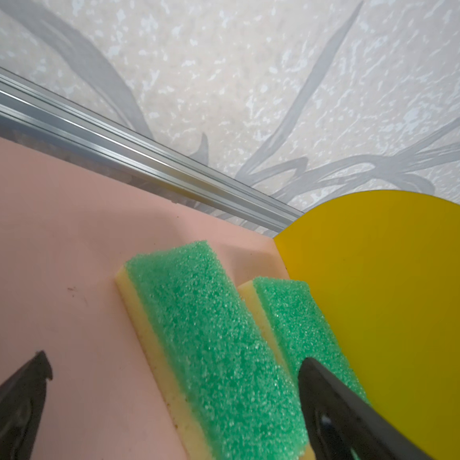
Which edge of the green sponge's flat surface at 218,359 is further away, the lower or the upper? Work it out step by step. Normal (right, down, forward): [0.64, -0.57, -0.51]
Result: Upper
